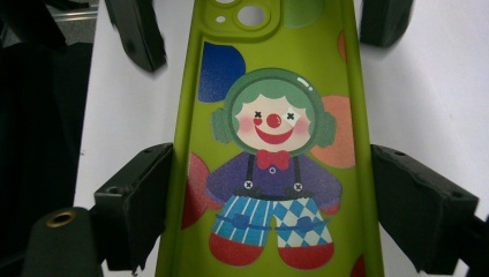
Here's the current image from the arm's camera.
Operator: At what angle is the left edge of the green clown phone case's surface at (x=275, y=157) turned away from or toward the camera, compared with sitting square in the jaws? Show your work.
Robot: Normal (right, down, forward): x=-0.03, y=-0.26, z=-0.96
Line between the fingertips: x=1.00, y=0.01, z=0.01
Result: 2 degrees away
